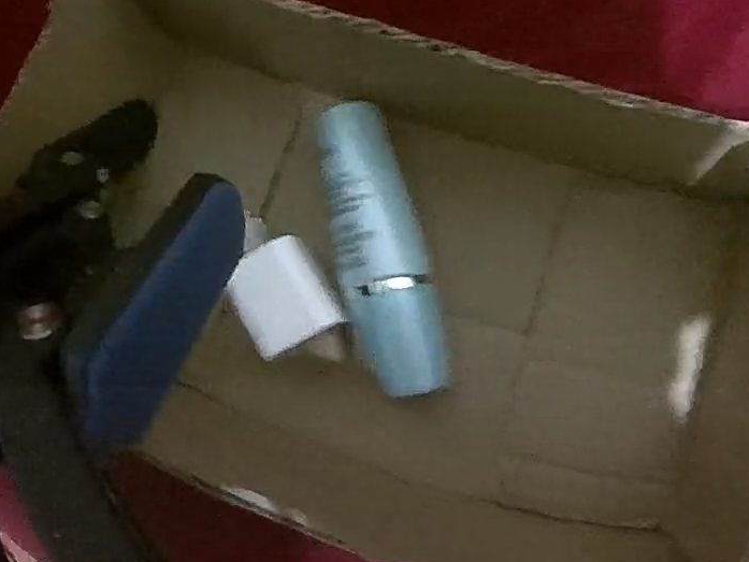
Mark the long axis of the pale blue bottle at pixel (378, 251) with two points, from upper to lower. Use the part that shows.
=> (345, 101) and (418, 398)
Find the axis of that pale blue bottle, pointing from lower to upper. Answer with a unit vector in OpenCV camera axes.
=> x=-0.22, y=-0.97, z=0.08
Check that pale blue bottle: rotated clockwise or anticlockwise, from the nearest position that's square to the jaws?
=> Anticlockwise.
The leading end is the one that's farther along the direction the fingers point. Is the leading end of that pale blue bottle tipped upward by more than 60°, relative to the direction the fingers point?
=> No.
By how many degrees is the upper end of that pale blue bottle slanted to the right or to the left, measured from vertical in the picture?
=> Left by 14°.
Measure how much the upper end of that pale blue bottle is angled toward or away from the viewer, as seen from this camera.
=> Away by 8°.
